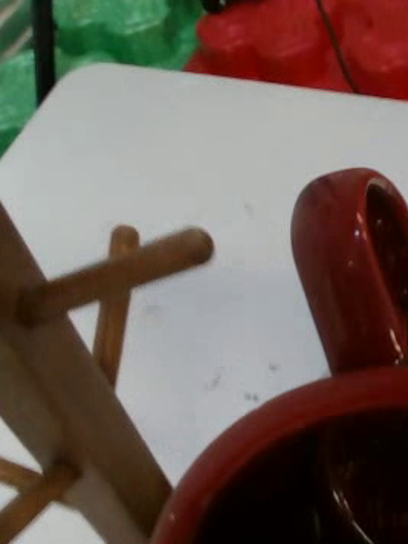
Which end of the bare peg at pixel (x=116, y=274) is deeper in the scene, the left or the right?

left

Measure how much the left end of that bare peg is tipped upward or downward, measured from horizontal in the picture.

down by 20 degrees

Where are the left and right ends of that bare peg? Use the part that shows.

(x=13, y=311) and (x=212, y=240)

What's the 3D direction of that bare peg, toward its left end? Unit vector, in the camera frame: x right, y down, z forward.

x=-0.69, y=0.25, z=0.68

